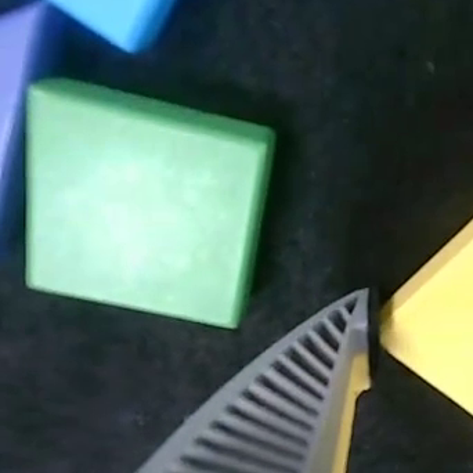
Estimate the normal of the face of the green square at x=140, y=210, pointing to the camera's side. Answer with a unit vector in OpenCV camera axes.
[-0.27, 0.44, -0.86]

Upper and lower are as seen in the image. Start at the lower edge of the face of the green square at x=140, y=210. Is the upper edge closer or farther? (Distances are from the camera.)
Closer

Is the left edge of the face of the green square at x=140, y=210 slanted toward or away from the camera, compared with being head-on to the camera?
Away

